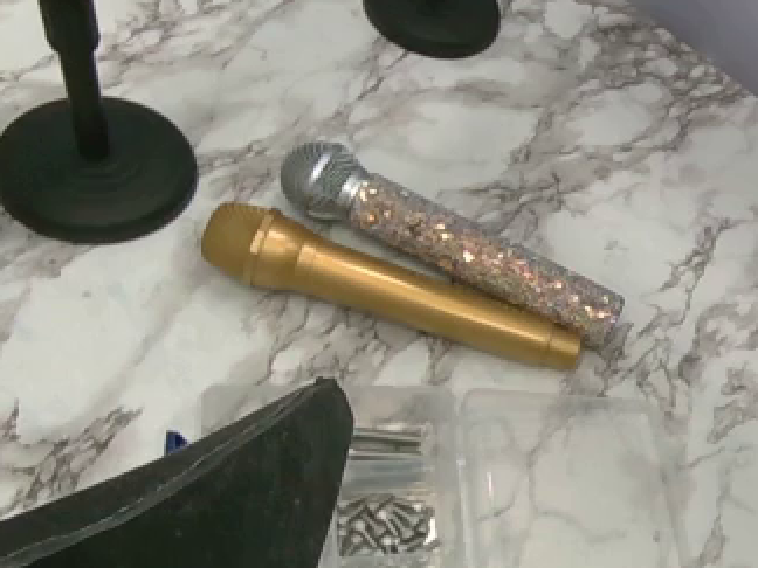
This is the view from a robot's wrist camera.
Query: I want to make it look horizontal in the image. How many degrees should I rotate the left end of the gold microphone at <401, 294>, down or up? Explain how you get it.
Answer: Ends: left <206, 228>; right <578, 354>
Result: turn it down by 19 degrees
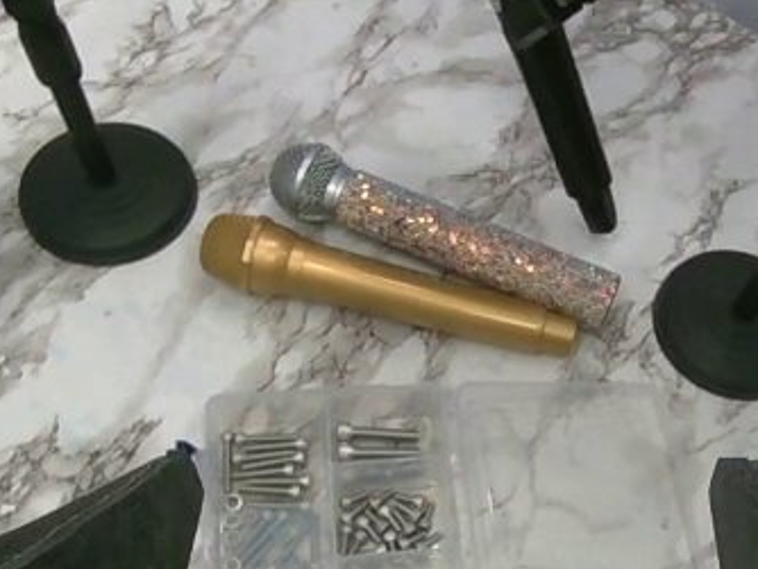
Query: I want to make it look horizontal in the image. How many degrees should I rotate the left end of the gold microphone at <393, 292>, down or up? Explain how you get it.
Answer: Ends: left <201, 241>; right <575, 341>
Result: turn it down by 15 degrees
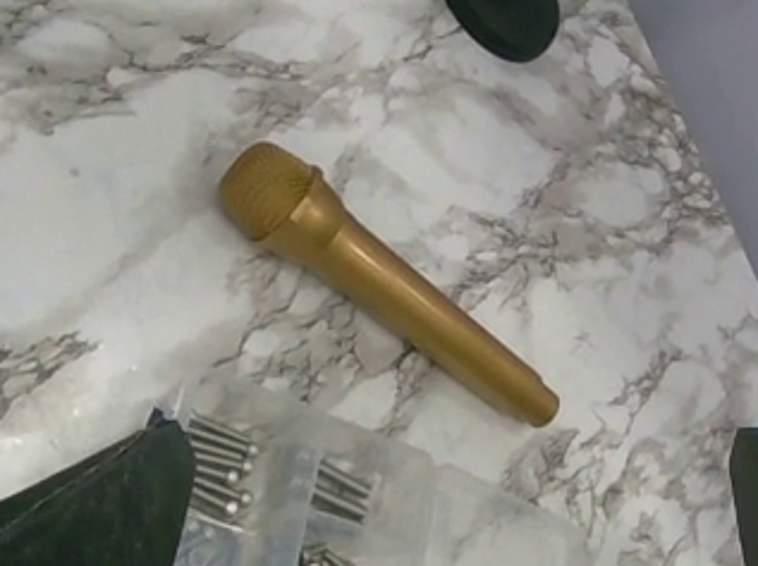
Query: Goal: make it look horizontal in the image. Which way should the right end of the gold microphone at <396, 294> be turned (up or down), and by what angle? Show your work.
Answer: Ends: right <551, 419>; left <234, 163>
Result: turn it up by 39 degrees
